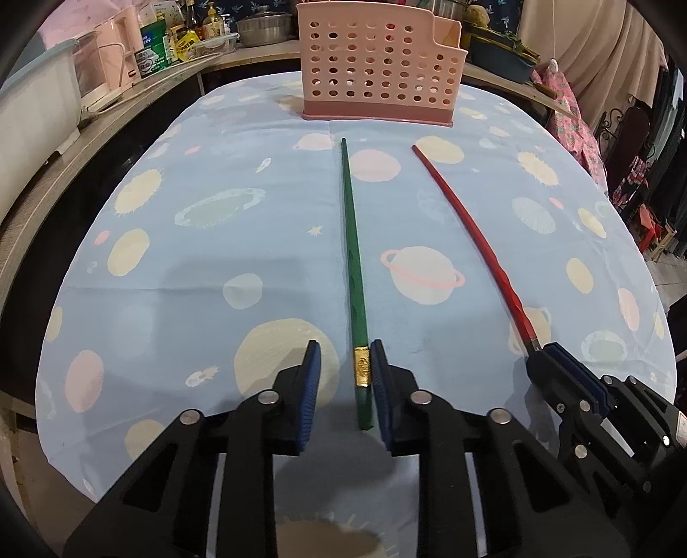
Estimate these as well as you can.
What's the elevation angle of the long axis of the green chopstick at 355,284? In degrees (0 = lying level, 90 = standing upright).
0°
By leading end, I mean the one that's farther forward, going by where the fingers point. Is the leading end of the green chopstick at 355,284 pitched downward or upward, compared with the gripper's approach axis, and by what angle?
43° upward
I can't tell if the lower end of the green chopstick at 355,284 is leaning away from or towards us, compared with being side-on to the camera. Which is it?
Towards us
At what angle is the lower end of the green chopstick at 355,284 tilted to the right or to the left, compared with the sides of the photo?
4° to the right
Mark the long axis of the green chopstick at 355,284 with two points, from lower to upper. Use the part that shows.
365,430 and 343,138
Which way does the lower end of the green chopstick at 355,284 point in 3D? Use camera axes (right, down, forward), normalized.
x=0.04, y=0.85, z=-0.53
